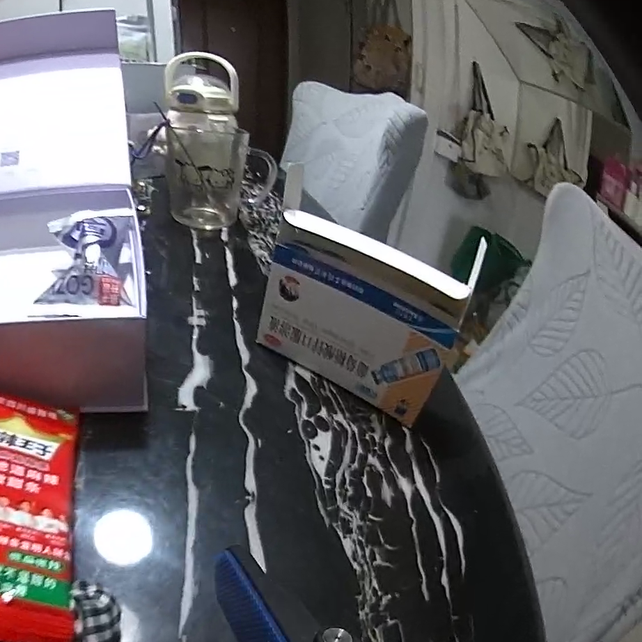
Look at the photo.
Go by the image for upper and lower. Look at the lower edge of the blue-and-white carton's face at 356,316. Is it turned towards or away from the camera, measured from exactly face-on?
Away from the camera.
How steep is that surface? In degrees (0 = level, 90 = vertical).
87 degrees.
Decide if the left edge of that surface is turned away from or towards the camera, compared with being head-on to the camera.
Away from the camera.
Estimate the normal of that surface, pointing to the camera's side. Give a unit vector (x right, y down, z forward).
(-0.32, 0.35, -0.88)
